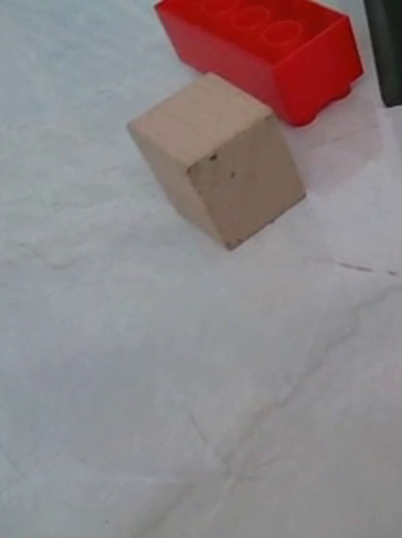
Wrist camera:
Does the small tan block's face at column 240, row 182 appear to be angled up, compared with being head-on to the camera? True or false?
false

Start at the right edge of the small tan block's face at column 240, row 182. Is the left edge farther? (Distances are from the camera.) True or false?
false

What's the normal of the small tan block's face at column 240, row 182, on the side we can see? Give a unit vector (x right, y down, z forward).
x=0.48, y=0.43, z=-0.76

